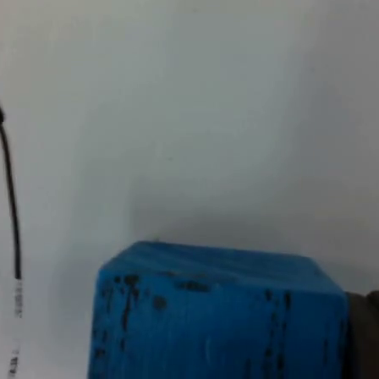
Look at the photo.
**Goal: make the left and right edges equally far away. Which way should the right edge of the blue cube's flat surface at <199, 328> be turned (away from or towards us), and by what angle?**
turn it 5° away from us

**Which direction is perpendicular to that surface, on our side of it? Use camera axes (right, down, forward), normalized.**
(-0.10, -0.07, -0.99)

